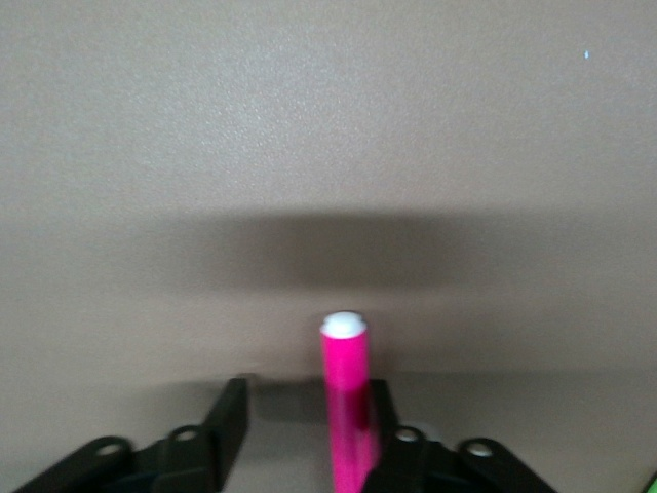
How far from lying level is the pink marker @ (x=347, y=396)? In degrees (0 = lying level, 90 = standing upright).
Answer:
0 degrees
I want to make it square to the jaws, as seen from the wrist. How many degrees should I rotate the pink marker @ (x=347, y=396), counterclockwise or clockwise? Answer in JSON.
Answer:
{"turn": "clockwise", "degrees": 3}
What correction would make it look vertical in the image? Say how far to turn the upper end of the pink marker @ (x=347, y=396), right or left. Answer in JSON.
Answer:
{"turn": "right", "degrees": 4}
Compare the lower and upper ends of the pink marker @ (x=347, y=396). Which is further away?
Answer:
the lower end
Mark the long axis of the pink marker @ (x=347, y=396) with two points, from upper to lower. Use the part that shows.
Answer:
(x=341, y=312) and (x=353, y=492)
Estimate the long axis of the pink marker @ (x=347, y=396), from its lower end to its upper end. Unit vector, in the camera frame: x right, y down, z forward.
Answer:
[-0.07, -0.98, -0.19]
